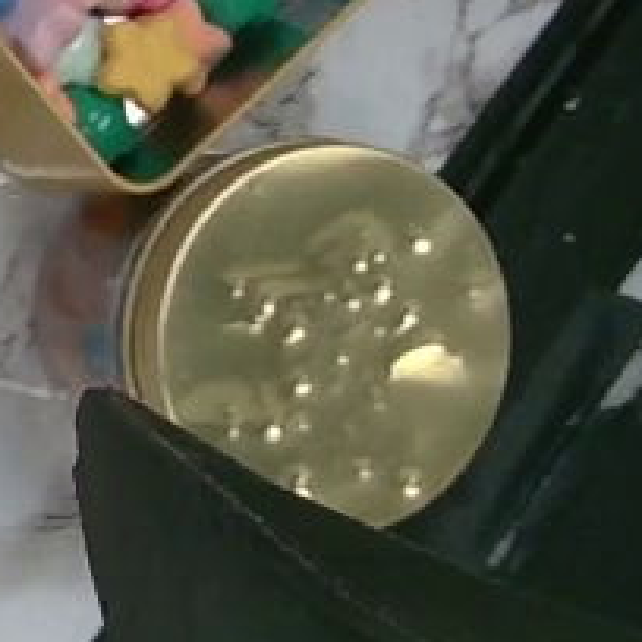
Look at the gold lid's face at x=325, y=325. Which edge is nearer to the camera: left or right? Left.
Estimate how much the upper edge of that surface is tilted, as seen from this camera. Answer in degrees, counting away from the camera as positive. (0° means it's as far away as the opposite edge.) -5
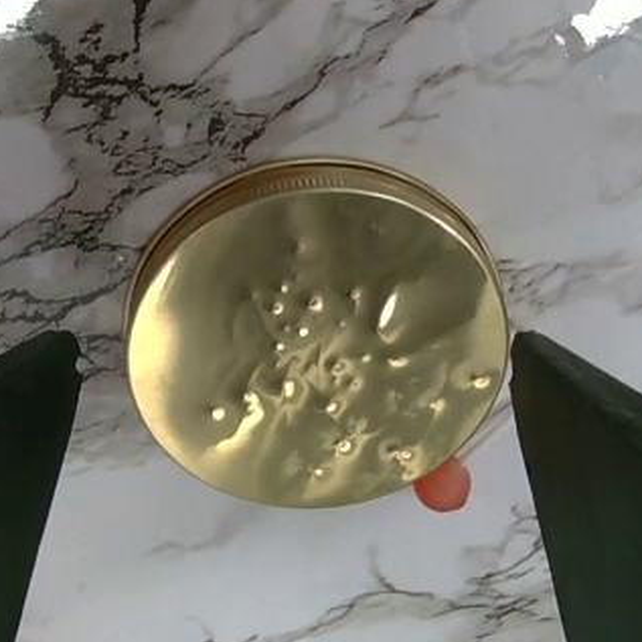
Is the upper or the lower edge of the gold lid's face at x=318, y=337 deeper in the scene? Lower.
